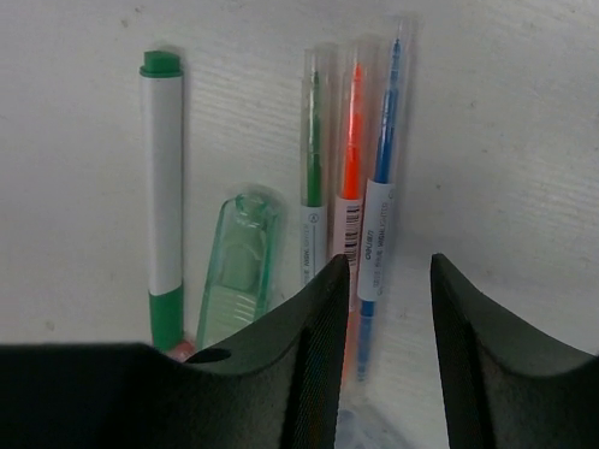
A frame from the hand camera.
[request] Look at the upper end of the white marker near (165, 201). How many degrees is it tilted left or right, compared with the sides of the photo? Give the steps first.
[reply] Ends: upper (162, 50); lower (169, 353)
Result: 1 deg left.
